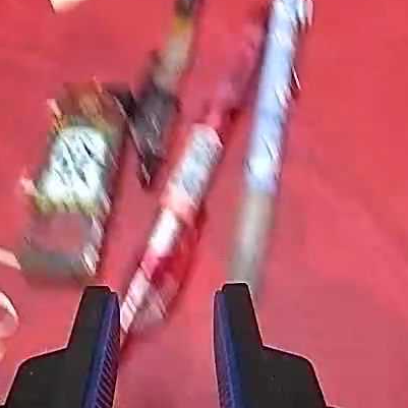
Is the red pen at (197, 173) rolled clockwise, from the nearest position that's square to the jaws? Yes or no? yes
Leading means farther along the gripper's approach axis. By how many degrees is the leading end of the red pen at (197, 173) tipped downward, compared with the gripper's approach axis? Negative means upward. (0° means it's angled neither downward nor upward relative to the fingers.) -46
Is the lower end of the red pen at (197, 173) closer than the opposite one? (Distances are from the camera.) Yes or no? yes
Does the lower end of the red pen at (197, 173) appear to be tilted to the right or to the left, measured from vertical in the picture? to the left
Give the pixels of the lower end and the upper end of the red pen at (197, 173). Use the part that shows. (129, 336) and (263, 9)
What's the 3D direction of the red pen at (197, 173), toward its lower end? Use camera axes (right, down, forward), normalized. [-0.34, 0.85, -0.40]
